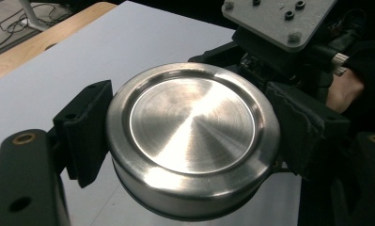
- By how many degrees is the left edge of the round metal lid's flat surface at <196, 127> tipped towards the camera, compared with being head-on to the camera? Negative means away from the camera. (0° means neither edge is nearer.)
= 6
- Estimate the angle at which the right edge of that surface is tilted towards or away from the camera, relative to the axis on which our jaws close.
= 0 degrees
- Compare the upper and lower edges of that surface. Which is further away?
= upper
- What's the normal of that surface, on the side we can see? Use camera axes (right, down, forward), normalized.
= x=0.04, y=-0.61, z=-0.79
